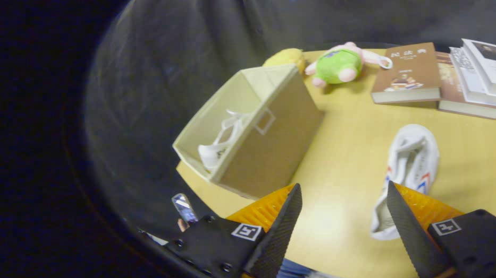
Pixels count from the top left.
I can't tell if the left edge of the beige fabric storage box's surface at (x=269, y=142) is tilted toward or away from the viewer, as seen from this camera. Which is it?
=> Toward the viewer.
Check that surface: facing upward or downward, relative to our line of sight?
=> Downward.
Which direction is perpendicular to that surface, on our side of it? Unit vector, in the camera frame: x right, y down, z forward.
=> (0.62, 0.18, -0.77)
